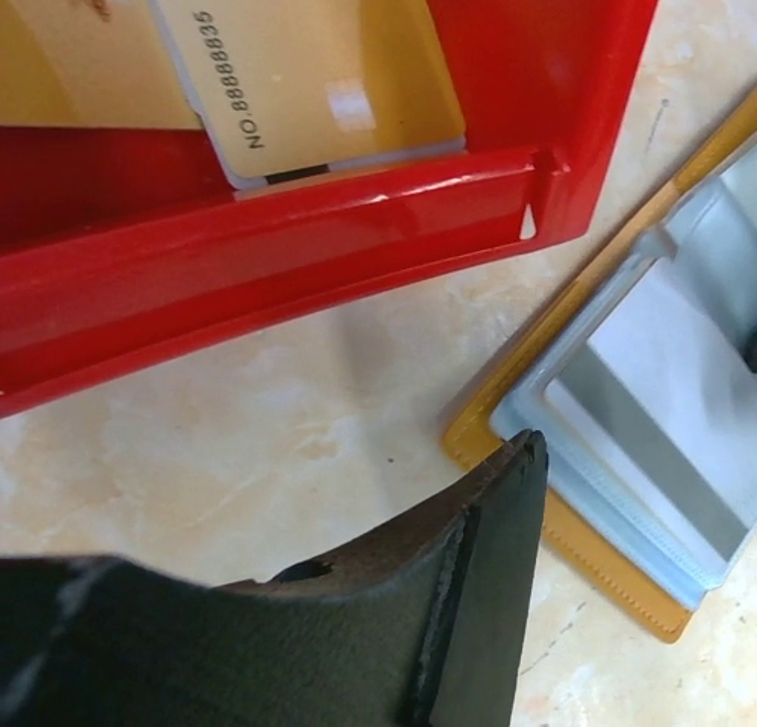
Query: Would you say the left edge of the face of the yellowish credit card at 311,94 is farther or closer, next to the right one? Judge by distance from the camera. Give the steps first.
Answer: Normal (right, down, forward): [0.25, -0.01, -0.97]
Result: Closer
